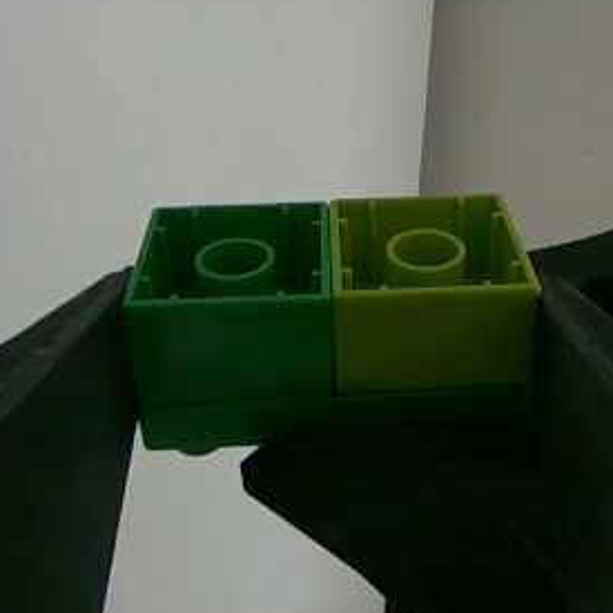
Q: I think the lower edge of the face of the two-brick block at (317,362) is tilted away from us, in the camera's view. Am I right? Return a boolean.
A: True
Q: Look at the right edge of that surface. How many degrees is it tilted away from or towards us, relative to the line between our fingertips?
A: 3° away.
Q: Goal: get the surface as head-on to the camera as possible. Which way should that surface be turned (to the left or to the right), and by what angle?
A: 0°.
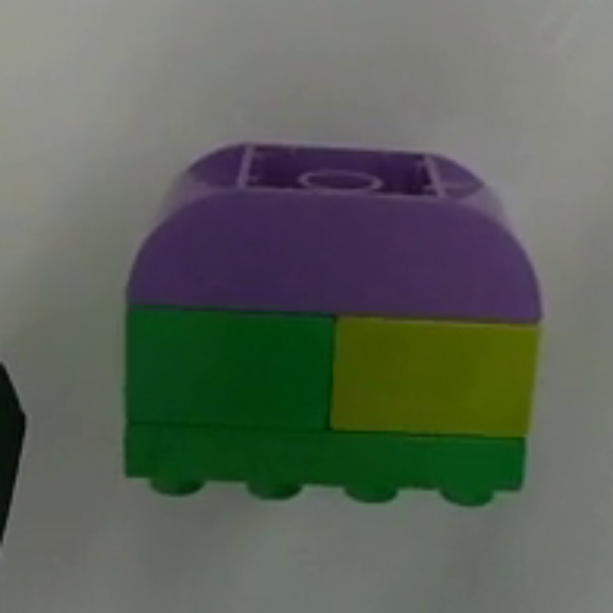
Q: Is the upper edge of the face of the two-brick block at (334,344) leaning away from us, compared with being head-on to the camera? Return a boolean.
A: False
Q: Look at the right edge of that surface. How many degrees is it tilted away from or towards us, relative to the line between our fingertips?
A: 3° away.
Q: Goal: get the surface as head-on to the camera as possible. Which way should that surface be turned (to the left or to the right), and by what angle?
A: 0°.
